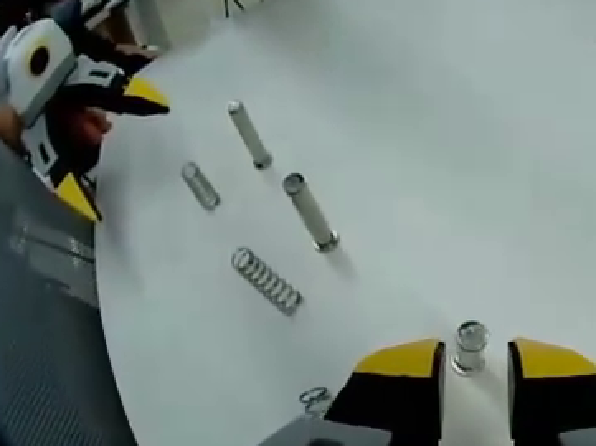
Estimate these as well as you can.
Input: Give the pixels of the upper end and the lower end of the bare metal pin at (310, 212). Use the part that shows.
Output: (290, 174) and (331, 249)
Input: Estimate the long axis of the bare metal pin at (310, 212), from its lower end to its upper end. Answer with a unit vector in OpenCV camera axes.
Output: [-0.35, -0.55, -0.75]
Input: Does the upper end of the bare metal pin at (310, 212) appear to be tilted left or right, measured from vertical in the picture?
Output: Left.
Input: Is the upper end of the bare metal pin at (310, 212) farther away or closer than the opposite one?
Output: Closer.
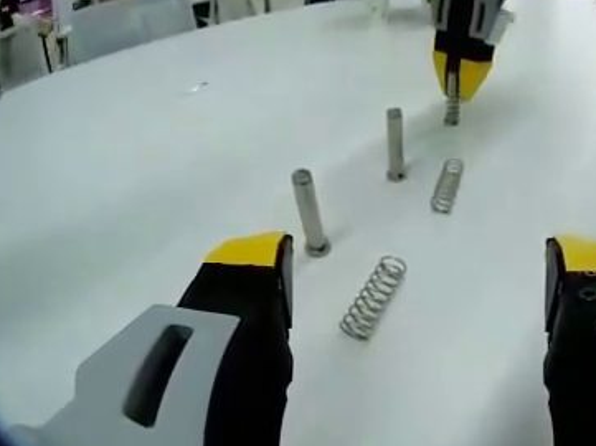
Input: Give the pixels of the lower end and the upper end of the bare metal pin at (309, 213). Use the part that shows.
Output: (320, 256) and (299, 169)
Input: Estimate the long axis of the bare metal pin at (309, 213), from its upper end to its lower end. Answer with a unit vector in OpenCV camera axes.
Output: [0.17, 0.70, 0.69]
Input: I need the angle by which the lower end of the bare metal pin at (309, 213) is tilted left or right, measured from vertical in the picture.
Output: Right by 13°.
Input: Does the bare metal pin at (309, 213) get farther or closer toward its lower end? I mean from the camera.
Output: Farther.
